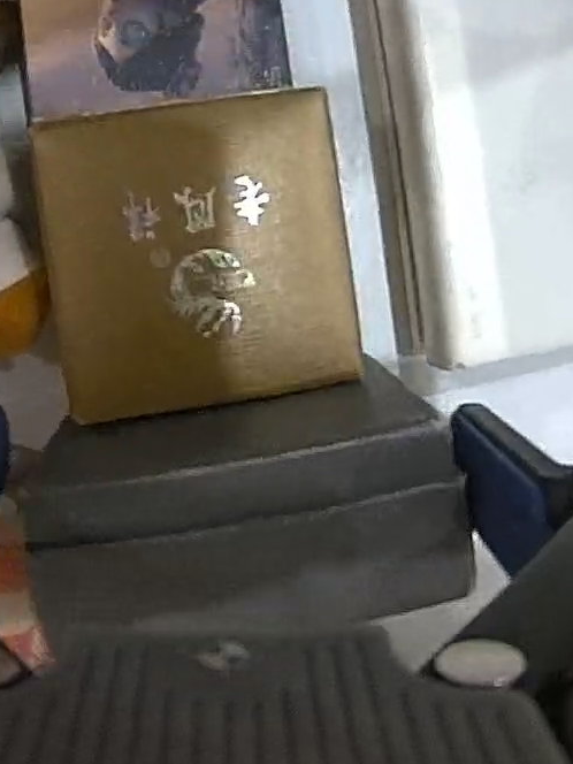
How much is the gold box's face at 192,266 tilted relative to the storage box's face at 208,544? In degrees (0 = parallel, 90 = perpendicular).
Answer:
7 degrees.
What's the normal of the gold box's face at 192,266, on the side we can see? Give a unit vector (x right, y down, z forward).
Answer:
x=0.20, y=0.09, z=-0.97
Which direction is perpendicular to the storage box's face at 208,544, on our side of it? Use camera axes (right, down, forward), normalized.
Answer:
x=0.14, y=-0.02, z=-0.99
